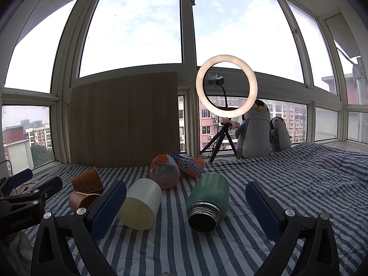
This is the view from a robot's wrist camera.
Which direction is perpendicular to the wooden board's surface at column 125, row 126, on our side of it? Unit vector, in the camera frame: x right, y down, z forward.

(0.08, 0.01, -1.00)

